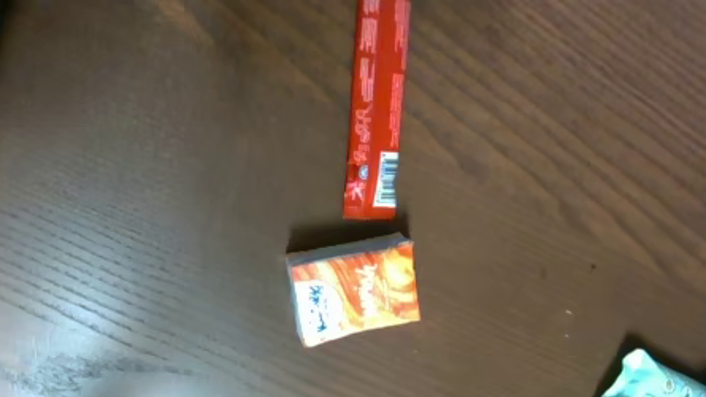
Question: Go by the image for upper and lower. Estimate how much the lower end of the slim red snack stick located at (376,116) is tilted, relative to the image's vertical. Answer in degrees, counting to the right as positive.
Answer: -5

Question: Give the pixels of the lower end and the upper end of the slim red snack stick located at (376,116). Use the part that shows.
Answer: (367,219) and (386,0)

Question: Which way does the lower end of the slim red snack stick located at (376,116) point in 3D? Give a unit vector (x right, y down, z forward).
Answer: [-0.07, 0.99, 0.09]

